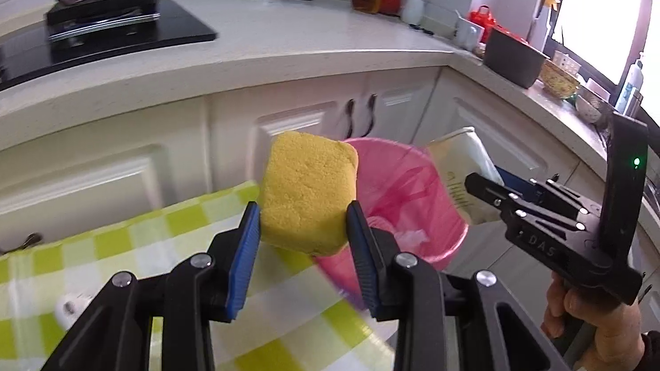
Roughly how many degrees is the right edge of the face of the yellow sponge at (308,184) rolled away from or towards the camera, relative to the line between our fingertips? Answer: 6° away from the camera
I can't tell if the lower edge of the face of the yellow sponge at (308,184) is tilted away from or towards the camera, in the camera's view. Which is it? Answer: towards the camera
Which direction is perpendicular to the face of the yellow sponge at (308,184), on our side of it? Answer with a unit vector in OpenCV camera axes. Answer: x=0.19, y=-0.46, z=-0.87
